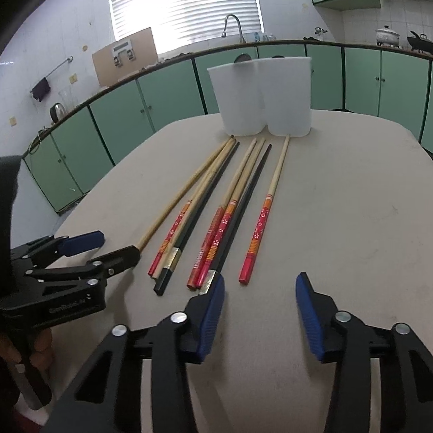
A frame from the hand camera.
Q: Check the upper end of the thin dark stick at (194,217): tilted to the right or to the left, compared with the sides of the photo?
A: To the right.
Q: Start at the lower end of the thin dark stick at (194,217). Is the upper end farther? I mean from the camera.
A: Yes.
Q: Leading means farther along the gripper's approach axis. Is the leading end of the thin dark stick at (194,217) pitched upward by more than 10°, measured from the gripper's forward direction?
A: Yes.
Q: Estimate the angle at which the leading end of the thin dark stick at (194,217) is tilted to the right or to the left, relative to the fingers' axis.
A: 11° to the right.
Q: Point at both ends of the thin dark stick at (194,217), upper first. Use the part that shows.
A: (239,142) and (157,295)
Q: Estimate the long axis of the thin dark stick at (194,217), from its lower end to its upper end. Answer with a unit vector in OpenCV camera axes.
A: [0.31, -0.68, 0.66]
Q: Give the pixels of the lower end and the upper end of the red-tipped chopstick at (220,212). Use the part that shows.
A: (189,287) and (255,138)
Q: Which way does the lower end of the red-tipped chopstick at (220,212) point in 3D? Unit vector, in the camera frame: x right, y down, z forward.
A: [-0.31, 0.69, -0.65]
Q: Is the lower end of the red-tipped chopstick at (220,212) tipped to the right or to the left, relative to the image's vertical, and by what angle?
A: 24° to the left.
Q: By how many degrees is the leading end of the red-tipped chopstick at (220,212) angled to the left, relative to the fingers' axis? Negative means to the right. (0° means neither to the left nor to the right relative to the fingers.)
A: -12
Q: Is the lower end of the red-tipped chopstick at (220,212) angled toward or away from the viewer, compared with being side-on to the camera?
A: Toward the viewer.
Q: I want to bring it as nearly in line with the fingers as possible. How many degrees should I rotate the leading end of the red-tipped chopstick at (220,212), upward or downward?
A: Turn it 32° downward.
